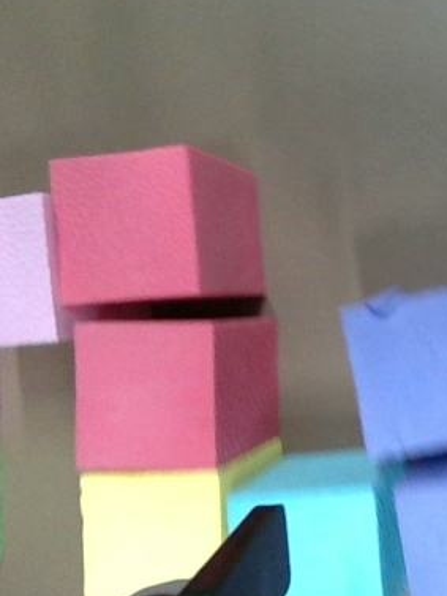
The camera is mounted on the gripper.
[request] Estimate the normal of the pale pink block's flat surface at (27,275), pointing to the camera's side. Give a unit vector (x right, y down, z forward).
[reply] (-0.48, 0.01, -0.88)
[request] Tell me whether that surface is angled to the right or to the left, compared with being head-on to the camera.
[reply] To the left
